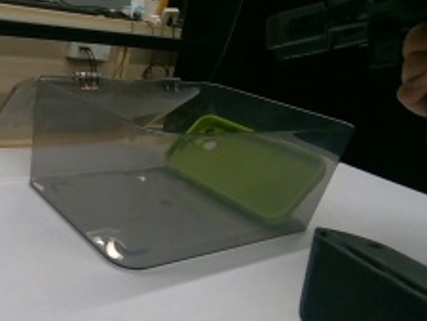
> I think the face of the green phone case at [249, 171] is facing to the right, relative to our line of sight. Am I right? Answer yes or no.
yes
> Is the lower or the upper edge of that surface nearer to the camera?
the upper edge
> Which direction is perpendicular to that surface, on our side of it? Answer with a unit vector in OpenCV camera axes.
[0.71, 0.38, -0.60]
